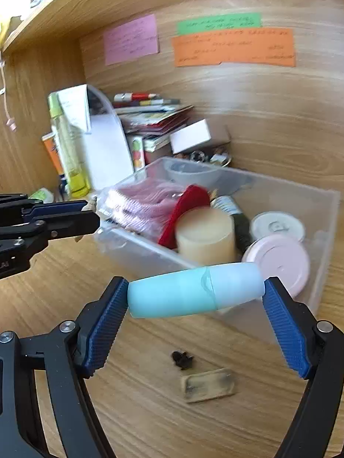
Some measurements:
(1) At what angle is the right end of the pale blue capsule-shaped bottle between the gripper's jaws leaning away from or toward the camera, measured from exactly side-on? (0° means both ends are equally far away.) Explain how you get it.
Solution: Ends: right <266, 277>; left <127, 301>
Axis, left to right (right, down, forward): (0.98, -0.17, -0.07)
Result: toward by 1 degree
